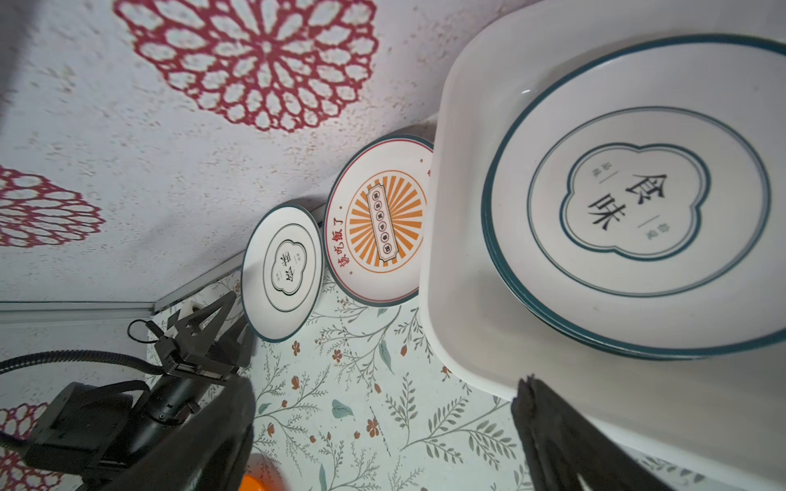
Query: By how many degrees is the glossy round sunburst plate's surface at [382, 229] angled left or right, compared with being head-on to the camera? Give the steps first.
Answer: Normal (right, down, forward): (-0.50, -0.13, -0.85)
Result: Left by 33°
